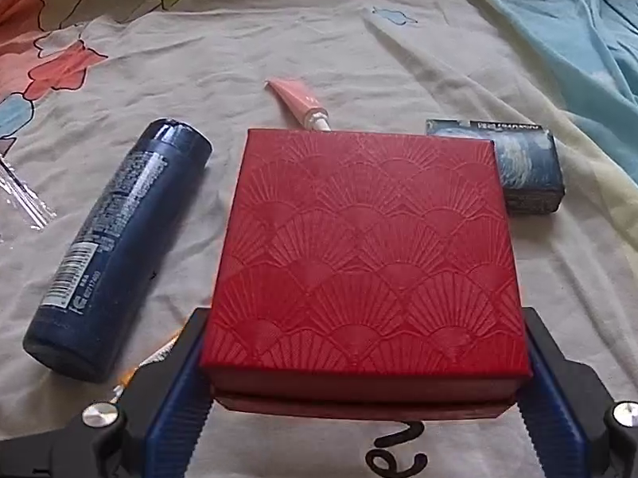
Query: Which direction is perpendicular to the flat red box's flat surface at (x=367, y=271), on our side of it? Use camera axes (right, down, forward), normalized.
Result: x=-0.04, y=-0.52, z=-0.85
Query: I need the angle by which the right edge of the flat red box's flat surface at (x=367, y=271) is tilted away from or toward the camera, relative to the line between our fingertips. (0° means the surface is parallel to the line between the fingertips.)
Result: Away from the camera by 2 degrees
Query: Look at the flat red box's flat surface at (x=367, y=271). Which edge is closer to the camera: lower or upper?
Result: The lower edge
